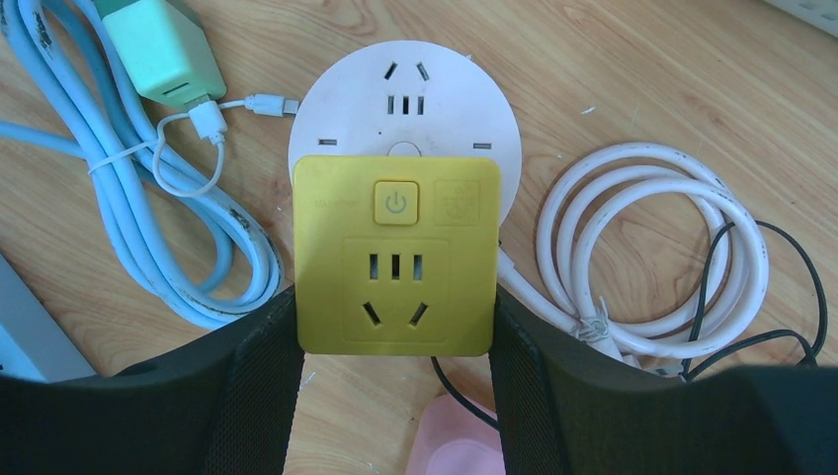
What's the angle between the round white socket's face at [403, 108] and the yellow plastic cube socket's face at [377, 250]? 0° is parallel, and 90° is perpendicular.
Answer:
3 degrees
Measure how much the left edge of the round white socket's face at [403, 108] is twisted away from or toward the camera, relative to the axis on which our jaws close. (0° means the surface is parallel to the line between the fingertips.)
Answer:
0 degrees
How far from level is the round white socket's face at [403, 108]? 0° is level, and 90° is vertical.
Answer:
1 degree
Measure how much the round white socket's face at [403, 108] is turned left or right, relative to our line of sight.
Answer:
Left by 2 degrees
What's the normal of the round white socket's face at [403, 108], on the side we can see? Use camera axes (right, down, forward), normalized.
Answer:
[0.01, 0.06, -1.00]
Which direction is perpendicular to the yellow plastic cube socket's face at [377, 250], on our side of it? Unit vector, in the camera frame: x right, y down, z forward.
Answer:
[0.00, 0.10, -0.99]
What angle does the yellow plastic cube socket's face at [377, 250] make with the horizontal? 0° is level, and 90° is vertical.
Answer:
3 degrees
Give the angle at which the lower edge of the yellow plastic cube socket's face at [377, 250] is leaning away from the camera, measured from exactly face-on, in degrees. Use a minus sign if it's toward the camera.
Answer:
8
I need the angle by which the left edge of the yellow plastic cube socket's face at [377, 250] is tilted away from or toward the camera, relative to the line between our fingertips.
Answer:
Away by 1 degree
